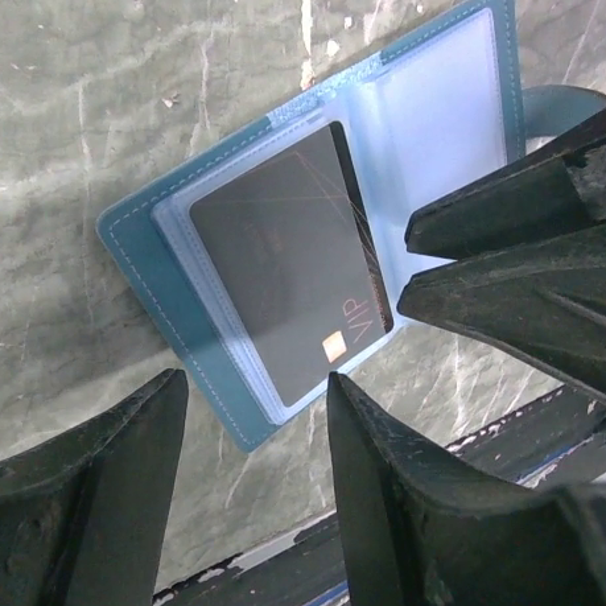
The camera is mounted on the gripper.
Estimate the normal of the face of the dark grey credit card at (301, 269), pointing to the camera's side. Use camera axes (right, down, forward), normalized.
[0.54, 0.37, -0.76]
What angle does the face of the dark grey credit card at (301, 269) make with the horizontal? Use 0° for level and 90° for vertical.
1°
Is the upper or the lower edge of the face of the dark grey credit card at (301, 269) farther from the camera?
the lower edge
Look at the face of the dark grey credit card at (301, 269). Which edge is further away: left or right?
the right edge
